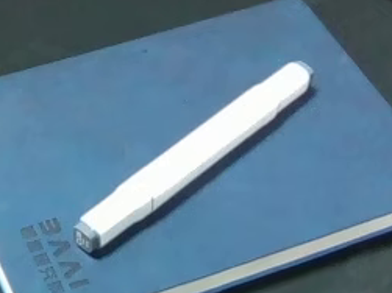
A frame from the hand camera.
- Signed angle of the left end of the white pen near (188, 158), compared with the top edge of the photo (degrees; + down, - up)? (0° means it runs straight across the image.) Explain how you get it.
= Ends: left (77, 244); right (308, 66)
Result: 38
